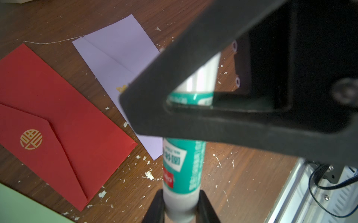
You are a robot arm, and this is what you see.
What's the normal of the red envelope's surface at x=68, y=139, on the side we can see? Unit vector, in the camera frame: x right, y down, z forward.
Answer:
(0.21, -0.22, -0.95)
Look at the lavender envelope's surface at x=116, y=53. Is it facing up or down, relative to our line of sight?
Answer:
Up.
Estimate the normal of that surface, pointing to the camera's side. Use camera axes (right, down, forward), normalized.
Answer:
(0.21, -0.22, -0.95)
